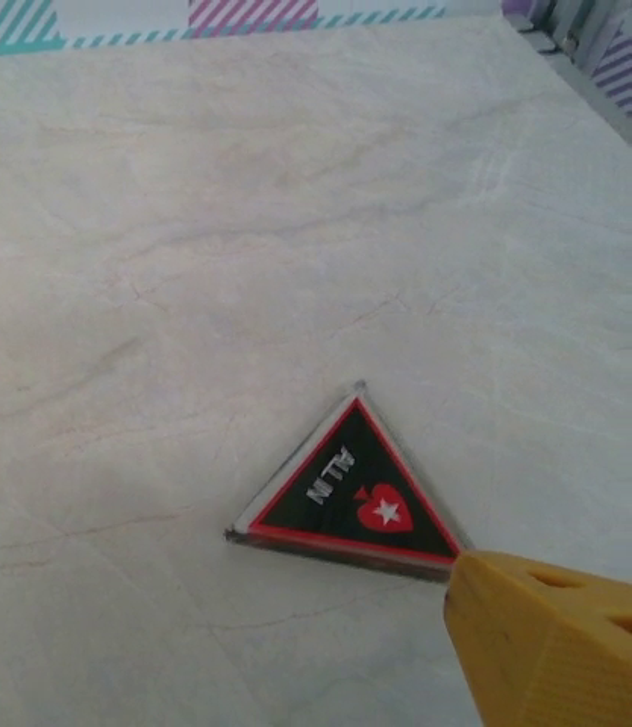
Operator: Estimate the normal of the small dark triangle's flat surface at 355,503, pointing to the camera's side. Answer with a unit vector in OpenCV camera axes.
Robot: x=0.15, y=-0.60, z=-0.79
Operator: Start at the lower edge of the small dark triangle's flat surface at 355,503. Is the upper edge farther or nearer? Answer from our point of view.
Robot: farther
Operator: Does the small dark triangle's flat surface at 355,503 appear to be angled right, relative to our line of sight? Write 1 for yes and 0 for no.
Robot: 1
